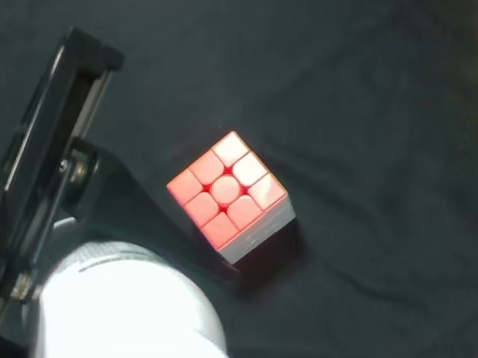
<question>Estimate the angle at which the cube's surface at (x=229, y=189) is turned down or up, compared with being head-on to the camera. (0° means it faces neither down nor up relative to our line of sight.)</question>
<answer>up by 15°</answer>
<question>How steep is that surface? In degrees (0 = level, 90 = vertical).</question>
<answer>1°</answer>
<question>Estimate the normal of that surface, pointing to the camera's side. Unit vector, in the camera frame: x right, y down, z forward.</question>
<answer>x=-0.16, y=-0.27, z=-0.95</answer>
